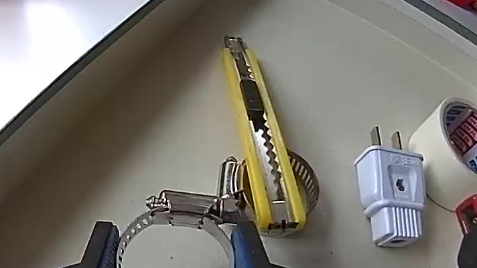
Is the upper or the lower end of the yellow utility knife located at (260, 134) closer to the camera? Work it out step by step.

Ends: upper (231, 35); lower (285, 234)
Axis, lower to upper (right, down, forward): x=-0.16, y=-0.71, z=0.69
Result: lower

